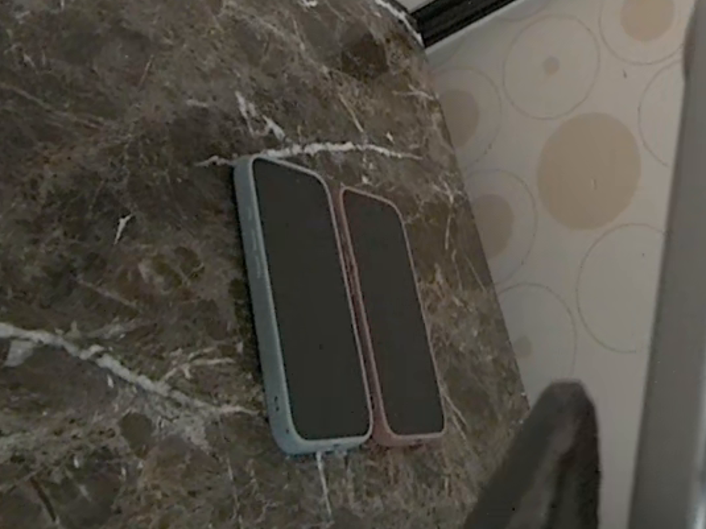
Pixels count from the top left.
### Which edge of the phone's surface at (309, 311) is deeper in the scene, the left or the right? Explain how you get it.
Normal (right, down, forward): [0.80, -0.38, -0.46]
Result: the right edge

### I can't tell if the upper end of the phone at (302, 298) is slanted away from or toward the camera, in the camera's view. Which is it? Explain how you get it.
Ends: upper (280, 148); lower (325, 459)
Axis, lower to upper (right, down, forward): [-0.22, -0.90, 0.37]
Result: away from the camera

